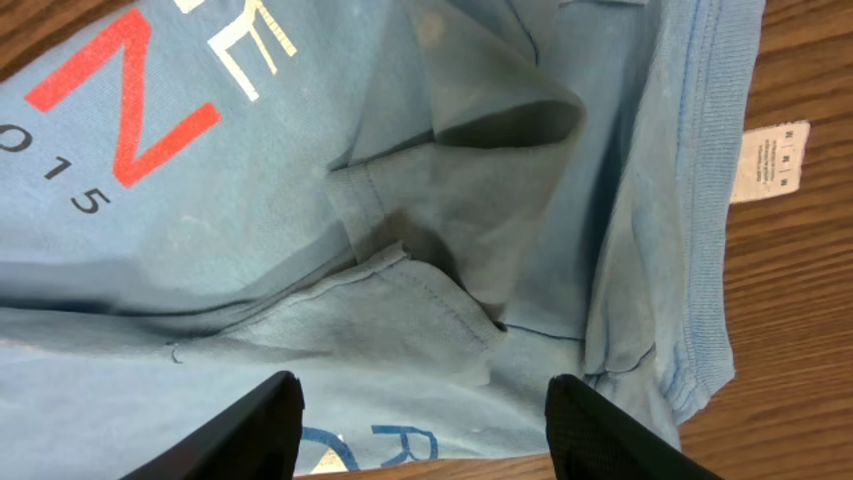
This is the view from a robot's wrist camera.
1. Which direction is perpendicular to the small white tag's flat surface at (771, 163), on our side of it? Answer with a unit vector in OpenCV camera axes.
x=-0.05, y=0.42, z=-0.91
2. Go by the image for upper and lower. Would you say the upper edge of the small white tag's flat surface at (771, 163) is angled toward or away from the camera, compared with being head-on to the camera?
Toward.
